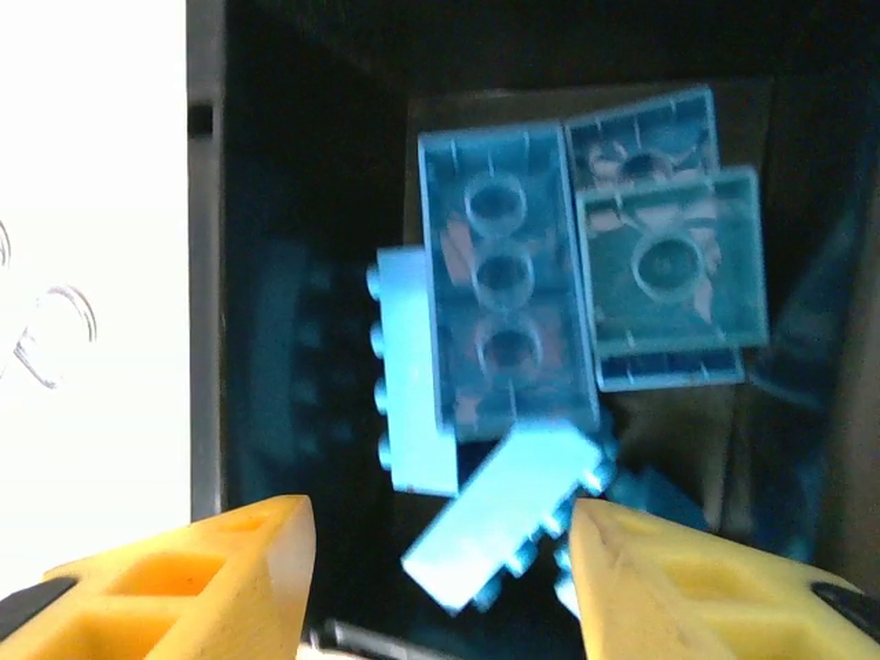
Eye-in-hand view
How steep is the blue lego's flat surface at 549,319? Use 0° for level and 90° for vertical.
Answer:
10°
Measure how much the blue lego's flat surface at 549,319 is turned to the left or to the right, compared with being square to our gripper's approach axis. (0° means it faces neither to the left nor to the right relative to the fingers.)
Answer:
To the left by 16°
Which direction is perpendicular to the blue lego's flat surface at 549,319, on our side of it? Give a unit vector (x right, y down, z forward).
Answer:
x=-0.25, y=0.02, z=-0.97
